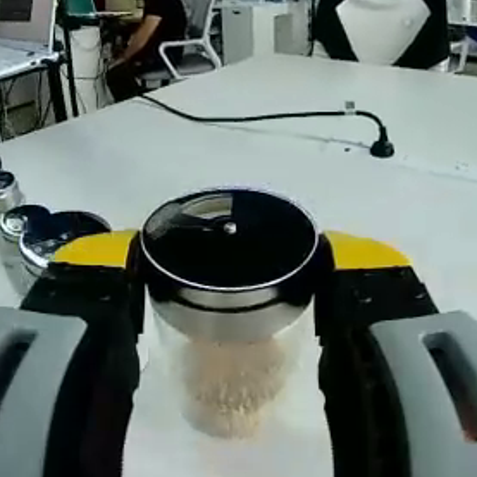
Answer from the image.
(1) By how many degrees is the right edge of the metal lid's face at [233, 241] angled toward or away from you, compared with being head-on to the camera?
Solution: 0 degrees
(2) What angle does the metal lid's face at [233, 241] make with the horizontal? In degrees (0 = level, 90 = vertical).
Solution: 2 degrees
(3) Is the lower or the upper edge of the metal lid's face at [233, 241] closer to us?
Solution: The lower edge
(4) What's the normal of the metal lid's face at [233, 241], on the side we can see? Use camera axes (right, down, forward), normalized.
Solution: [0.01, -0.76, -0.64]
